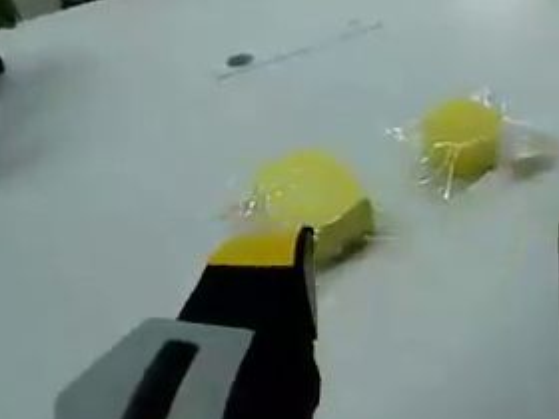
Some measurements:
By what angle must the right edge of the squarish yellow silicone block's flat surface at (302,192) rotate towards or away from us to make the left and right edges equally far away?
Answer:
Turn it away from us by 11 degrees.
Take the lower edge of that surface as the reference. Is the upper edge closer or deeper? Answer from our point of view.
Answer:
Deeper.
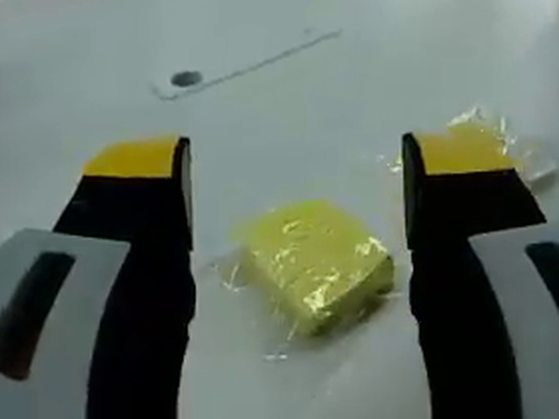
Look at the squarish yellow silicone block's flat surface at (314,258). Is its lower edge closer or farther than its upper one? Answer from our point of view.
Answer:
Closer.
